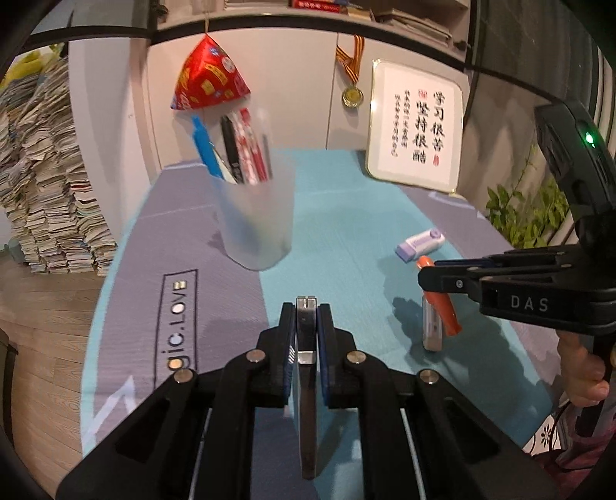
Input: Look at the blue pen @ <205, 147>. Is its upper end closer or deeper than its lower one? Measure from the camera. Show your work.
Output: Ends: upper <194, 114>; lower <217, 180>
Axis, lower to upper (right, down, forward): [-0.16, -0.72, -0.68]
Result: closer
